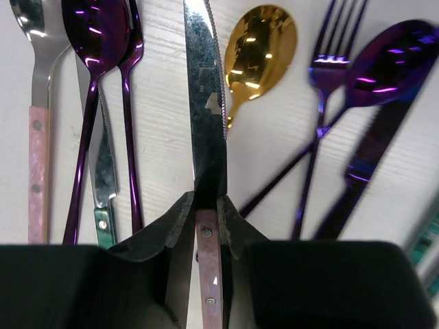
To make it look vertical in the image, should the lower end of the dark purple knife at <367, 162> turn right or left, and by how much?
Turn it right by 28°.
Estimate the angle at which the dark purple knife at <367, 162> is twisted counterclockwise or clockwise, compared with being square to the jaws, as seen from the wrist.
Clockwise by 24°.
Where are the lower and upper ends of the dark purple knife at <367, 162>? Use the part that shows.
<323, 244> and <417, 67>
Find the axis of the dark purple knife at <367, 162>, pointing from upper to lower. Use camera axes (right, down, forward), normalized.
[-0.35, 0.91, 0.23]
